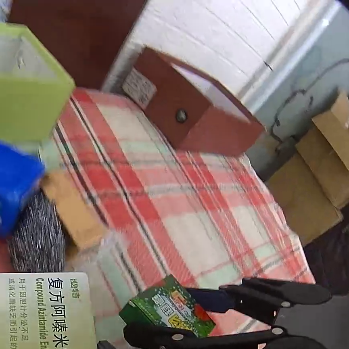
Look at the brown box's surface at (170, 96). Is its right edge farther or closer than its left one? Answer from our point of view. Closer.
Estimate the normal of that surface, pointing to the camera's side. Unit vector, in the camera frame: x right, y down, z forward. (-0.56, 0.03, -0.83)
